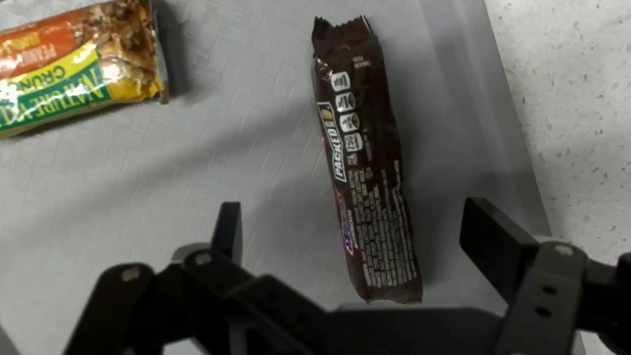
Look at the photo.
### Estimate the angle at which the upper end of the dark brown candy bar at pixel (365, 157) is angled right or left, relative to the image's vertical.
8 deg left.

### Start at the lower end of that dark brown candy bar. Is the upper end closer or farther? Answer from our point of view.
Closer.

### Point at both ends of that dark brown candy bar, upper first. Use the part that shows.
(344, 11) and (386, 304)

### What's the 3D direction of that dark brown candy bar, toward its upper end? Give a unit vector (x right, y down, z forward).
[-0.16, -0.95, -0.25]

